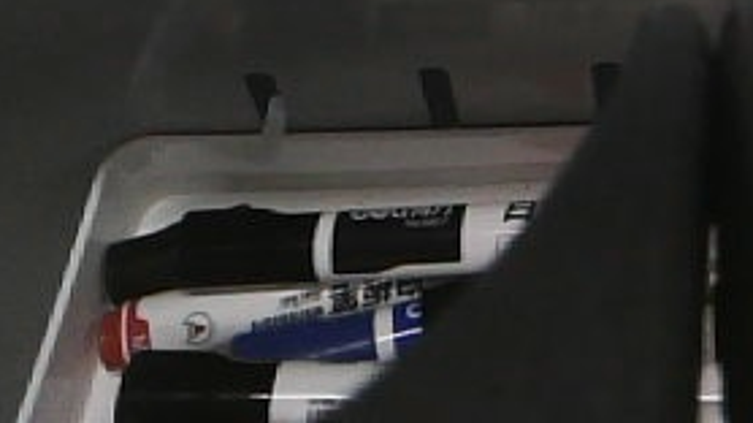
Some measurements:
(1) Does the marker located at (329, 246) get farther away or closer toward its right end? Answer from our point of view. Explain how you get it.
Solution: Ends: right (535, 236); left (104, 258)
Axis, left to right (right, down, forward): x=0.96, y=0.00, z=-0.28
Result: Closer
